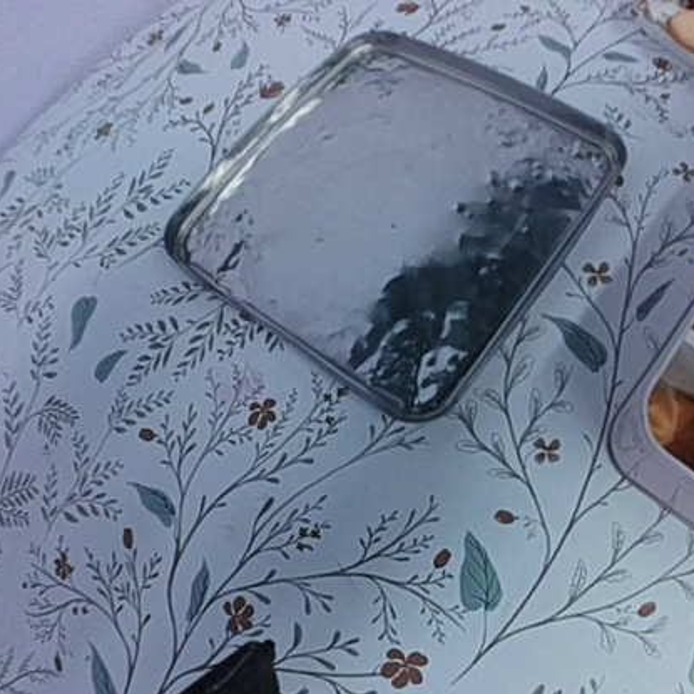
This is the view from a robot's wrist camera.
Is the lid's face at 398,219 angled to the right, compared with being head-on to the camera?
No.
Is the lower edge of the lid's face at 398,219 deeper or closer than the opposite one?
Closer.
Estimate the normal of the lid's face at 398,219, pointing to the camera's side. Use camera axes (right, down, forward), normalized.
(-0.25, -0.34, -0.91)
